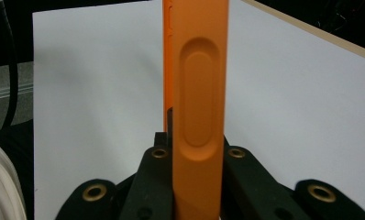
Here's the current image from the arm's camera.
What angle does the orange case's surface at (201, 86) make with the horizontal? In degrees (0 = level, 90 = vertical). 58°
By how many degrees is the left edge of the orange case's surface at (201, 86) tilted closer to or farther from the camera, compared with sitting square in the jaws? 1° farther from the camera
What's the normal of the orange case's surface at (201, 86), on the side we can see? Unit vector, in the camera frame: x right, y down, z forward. [0.04, 0.24, -0.97]
